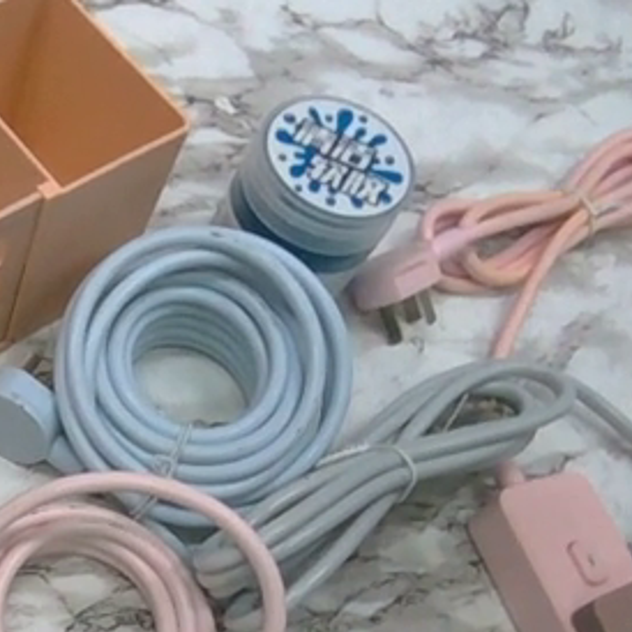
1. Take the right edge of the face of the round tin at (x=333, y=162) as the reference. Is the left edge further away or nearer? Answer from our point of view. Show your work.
Normal (right, down, forward): x=0.40, y=-0.55, z=-0.73
Result: Nearer
